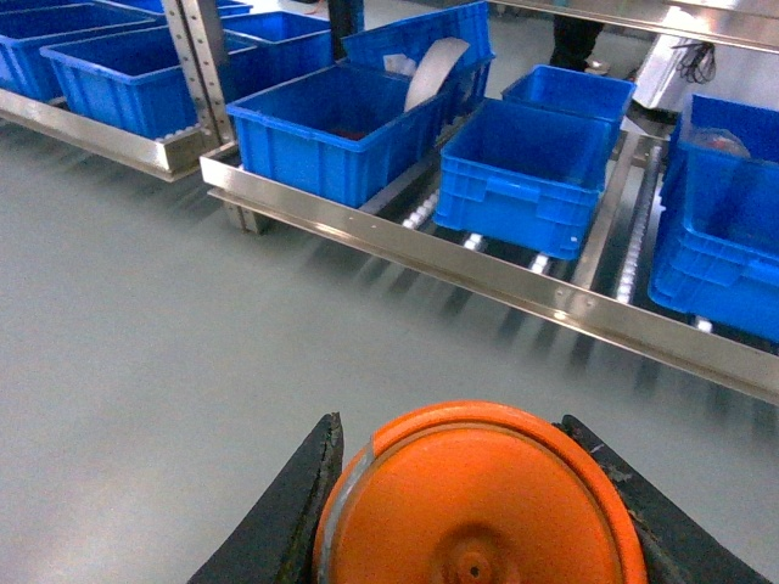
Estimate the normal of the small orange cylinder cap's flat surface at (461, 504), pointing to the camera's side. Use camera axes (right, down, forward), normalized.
(-0.08, -0.43, -0.90)

